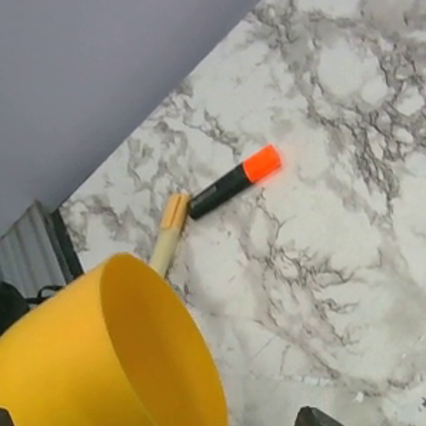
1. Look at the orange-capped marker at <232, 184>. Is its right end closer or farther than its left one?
closer
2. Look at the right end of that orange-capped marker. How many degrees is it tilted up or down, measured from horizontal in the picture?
up by 33 degrees
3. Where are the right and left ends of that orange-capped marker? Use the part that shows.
<278, 153> and <188, 213>
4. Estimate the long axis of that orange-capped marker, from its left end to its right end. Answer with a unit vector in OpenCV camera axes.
x=0.80, y=-0.50, z=-0.33
